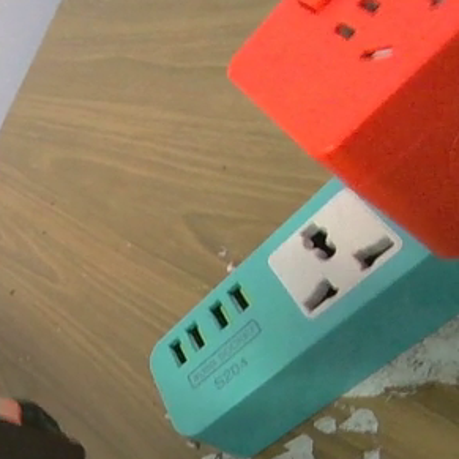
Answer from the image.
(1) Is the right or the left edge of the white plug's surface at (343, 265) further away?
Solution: the left edge
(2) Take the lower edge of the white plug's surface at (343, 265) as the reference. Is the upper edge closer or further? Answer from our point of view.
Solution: further
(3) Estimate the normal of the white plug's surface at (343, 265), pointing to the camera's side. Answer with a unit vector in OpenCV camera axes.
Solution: (-0.63, -0.42, -0.65)
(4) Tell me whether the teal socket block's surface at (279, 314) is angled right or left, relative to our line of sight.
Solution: left
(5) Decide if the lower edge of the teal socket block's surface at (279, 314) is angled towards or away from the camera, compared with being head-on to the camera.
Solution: towards the camera
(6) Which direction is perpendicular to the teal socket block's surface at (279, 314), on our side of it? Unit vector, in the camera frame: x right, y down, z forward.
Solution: (-0.63, -0.42, -0.65)
